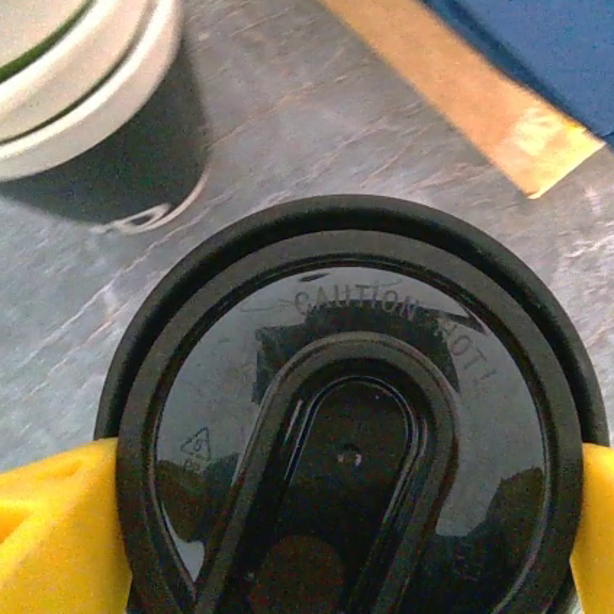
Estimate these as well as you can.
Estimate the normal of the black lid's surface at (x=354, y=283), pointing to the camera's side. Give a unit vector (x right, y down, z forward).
(-0.08, -0.13, -0.99)

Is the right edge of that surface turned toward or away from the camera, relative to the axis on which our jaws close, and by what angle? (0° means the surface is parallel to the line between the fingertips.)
0°.

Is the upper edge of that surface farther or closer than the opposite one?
Farther.

